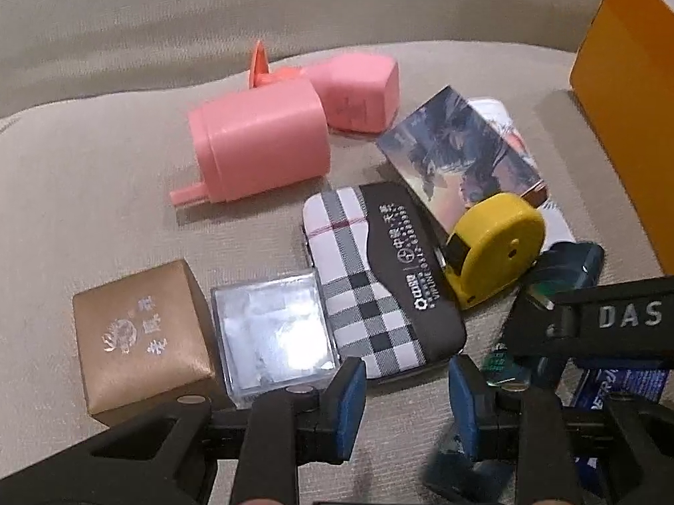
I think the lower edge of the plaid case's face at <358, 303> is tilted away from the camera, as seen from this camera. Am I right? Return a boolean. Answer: False
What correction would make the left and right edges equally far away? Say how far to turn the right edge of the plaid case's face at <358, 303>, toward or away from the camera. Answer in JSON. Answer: {"turn": "away", "degrees": 3}
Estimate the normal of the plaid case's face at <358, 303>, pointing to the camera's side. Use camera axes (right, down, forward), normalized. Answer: (-0.08, -0.48, -0.87)
